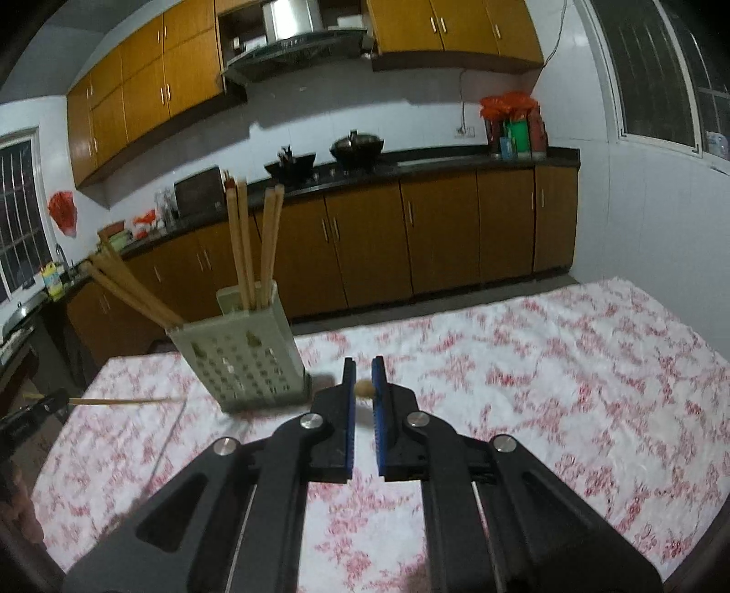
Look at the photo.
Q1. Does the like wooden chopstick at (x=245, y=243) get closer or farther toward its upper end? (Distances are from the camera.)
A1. Closer.

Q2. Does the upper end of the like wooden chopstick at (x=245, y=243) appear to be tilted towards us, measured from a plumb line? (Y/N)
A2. Y

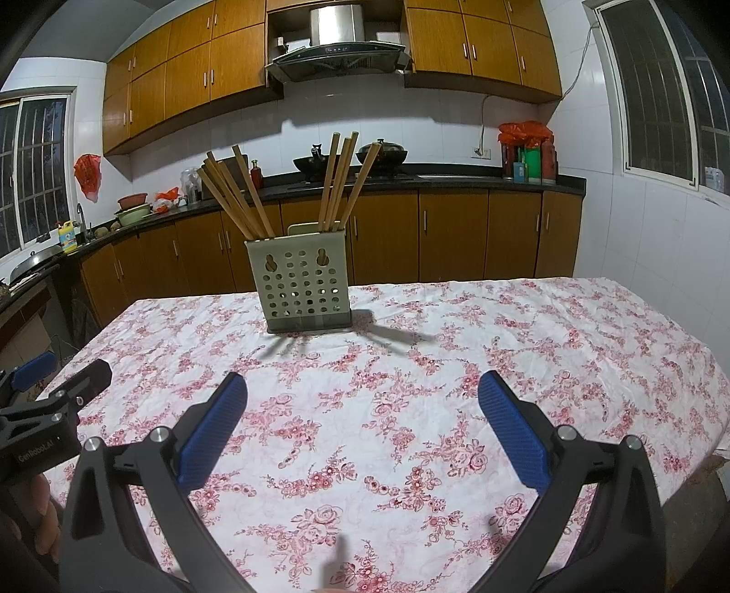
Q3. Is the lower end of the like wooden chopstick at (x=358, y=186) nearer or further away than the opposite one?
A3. Further away.

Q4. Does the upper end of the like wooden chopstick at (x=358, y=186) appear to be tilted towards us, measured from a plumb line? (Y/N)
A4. Y

